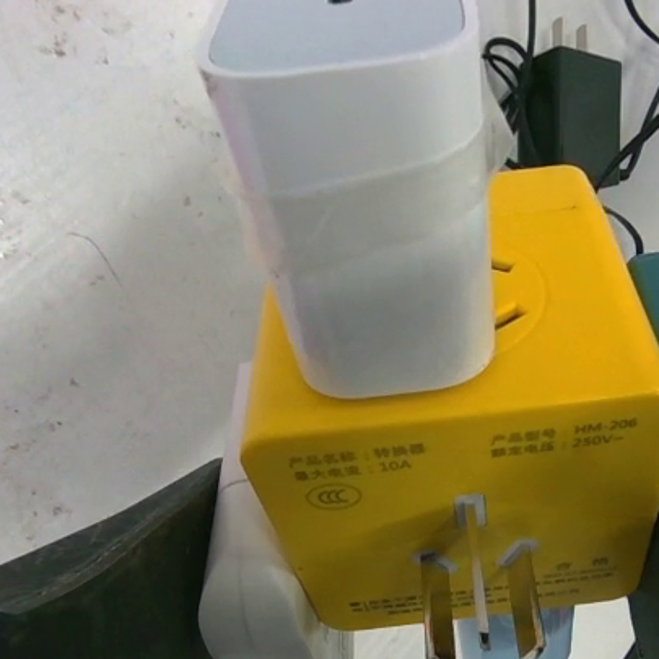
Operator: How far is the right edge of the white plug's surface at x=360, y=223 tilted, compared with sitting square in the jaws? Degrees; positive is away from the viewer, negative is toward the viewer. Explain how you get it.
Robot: Normal (right, down, forward): [0.02, 0.63, -0.78]
Line between the fingertips: [0.98, 0.00, -0.19]
Result: 10
